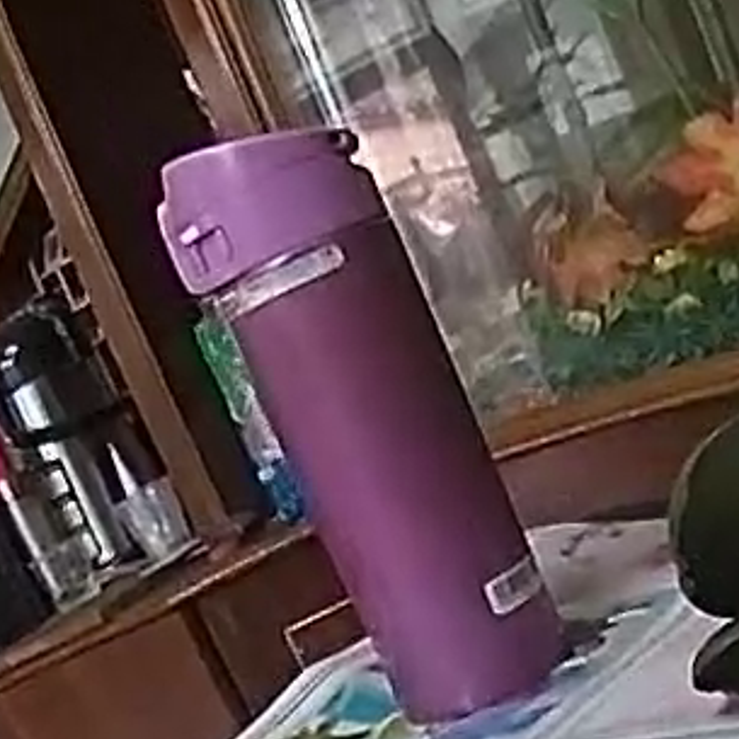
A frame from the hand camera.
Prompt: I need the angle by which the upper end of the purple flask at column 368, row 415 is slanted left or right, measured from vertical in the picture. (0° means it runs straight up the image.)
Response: left by 23 deg

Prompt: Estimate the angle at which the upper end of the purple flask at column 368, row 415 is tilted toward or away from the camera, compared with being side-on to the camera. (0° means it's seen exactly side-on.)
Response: toward by 3 deg

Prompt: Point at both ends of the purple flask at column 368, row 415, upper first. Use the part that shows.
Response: column 245, row 123 and column 497, row 713

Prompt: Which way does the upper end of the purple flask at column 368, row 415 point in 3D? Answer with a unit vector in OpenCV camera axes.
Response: x=-0.40, y=-0.92, z=-0.03

